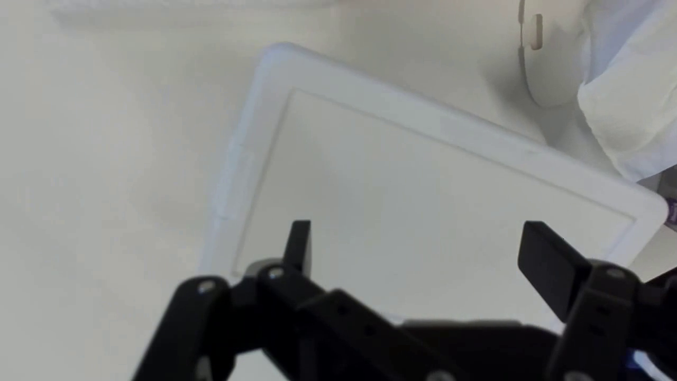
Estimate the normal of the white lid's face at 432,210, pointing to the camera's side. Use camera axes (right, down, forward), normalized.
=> x=0.07, y=0.42, z=-0.90
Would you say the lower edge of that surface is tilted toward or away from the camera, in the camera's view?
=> Away from the camera.
